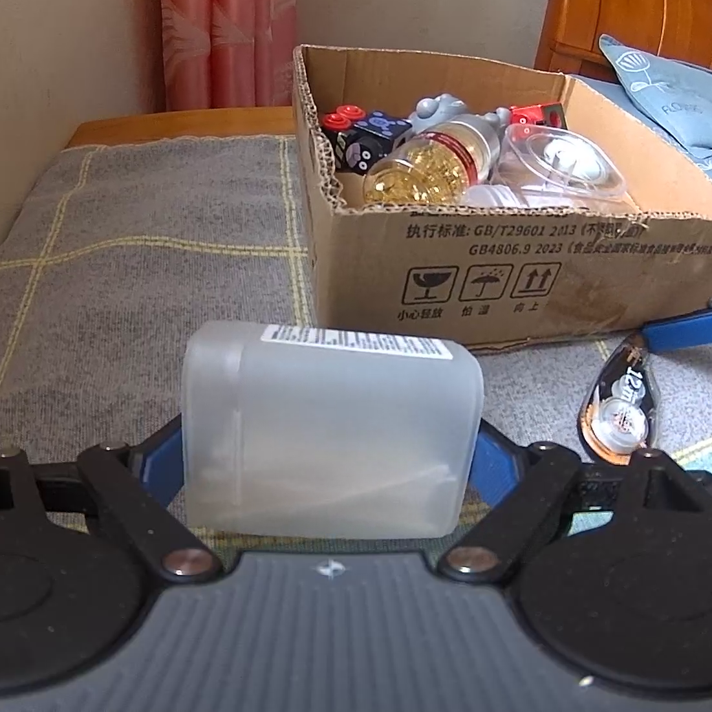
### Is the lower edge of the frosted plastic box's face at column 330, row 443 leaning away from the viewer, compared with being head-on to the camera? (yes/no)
Yes

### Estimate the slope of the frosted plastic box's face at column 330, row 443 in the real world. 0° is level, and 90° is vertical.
48°

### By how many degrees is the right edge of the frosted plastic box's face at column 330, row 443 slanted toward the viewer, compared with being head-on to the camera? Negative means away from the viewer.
-3

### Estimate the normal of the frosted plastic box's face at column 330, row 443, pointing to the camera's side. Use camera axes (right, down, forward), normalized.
x=0.11, y=0.15, z=-0.98

